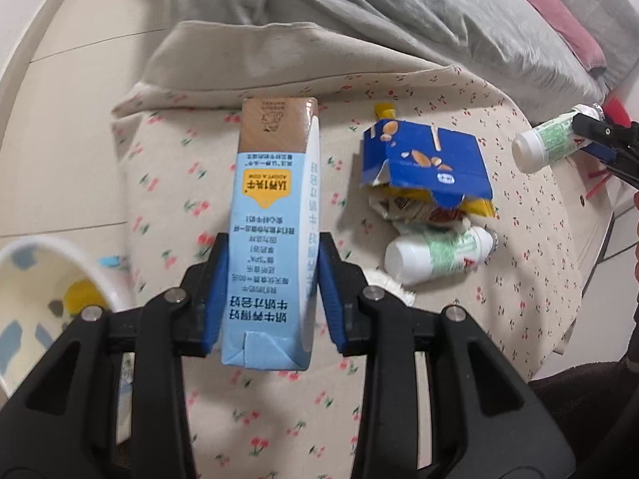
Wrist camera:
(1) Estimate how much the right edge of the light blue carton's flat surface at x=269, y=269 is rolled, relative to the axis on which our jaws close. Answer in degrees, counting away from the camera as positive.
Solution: -5
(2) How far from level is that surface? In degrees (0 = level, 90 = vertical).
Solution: 15 deg.
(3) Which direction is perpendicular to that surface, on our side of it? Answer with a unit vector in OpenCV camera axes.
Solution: [0.08, -0.11, -0.99]
